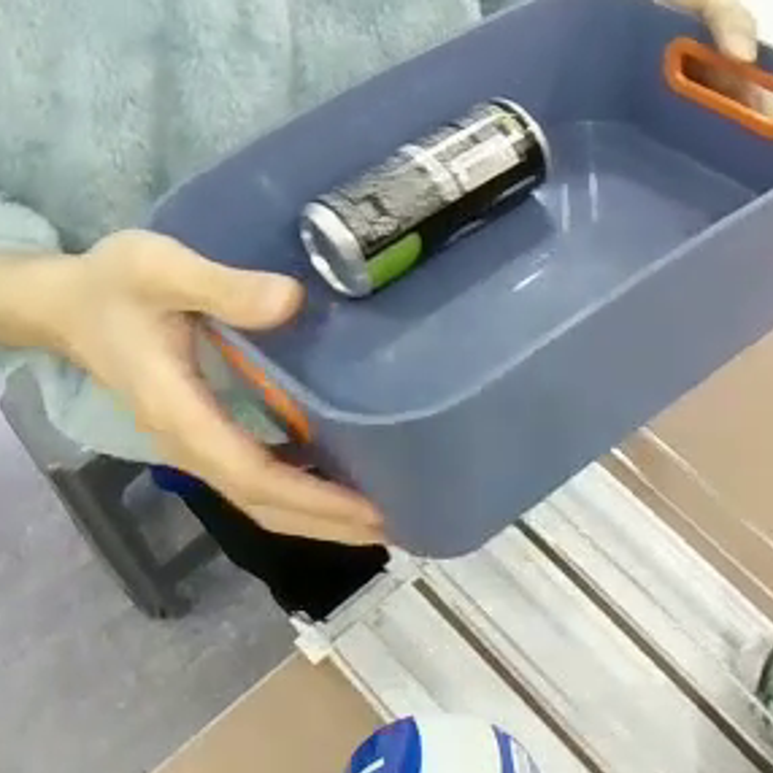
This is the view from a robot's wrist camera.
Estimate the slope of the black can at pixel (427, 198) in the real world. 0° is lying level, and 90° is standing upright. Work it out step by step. Ends: left (317, 271); right (540, 129)
Axis, right to left (right, down, forward): [-0.79, 0.58, -0.20]
Up: [-0.17, -0.58, -0.80]
Result: 2°
